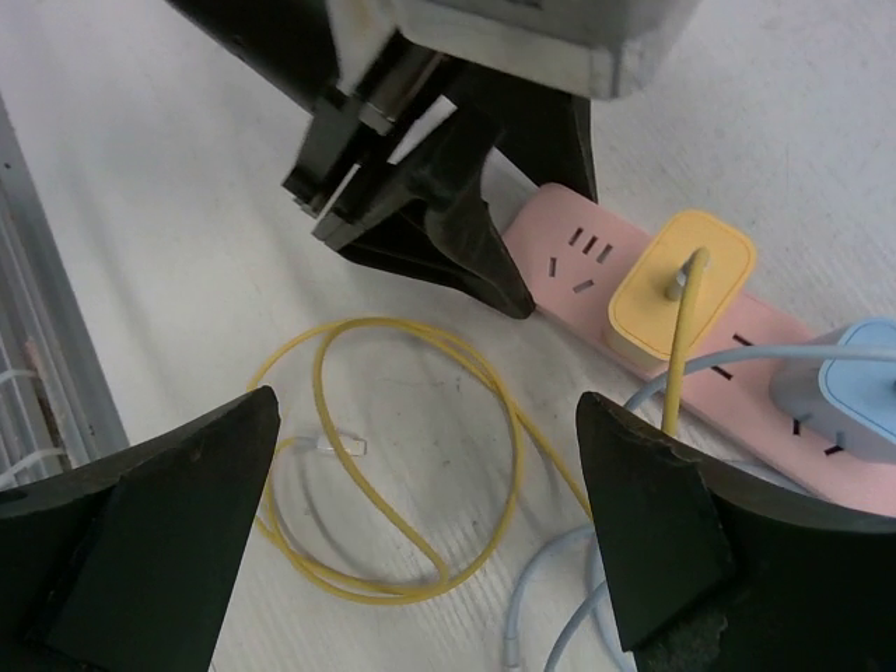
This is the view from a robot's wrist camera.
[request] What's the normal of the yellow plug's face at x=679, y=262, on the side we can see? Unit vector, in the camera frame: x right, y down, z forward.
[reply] x=-0.26, y=-0.15, z=-0.96
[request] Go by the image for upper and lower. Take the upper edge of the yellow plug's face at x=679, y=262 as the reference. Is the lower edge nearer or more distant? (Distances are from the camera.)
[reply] nearer
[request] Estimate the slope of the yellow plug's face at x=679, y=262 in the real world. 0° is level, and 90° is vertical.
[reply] 3°
